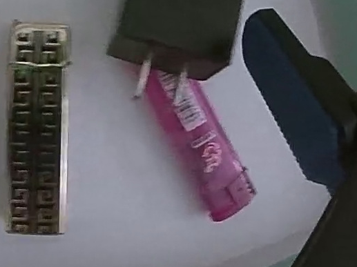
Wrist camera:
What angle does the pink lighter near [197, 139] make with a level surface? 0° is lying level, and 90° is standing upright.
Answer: 0°
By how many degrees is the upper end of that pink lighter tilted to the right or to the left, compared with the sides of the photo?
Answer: 31° left
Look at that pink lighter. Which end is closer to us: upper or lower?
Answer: Upper
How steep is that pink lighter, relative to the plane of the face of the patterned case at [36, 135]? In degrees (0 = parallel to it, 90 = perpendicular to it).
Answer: 0°
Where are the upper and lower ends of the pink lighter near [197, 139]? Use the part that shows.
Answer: [153, 65] and [242, 211]
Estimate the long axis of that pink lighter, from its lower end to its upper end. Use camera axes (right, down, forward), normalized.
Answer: [-0.49, -0.83, -0.25]
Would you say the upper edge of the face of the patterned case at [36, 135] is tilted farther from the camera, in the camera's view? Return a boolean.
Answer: False
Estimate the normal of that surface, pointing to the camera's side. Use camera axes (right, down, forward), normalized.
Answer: [0.24, 0.15, -0.96]
